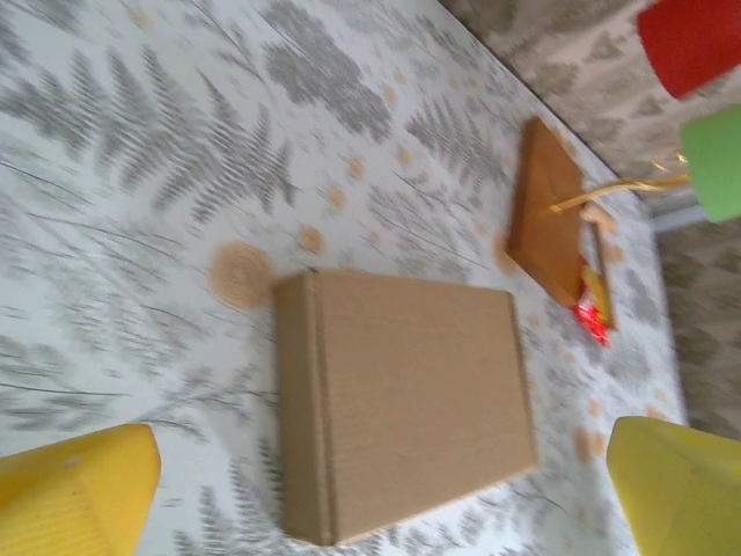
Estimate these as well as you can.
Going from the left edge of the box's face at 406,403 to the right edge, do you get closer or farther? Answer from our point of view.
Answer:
farther
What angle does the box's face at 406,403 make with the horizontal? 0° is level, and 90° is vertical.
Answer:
0 deg
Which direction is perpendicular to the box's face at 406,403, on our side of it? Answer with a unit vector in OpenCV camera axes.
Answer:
(0.65, -0.24, -0.72)
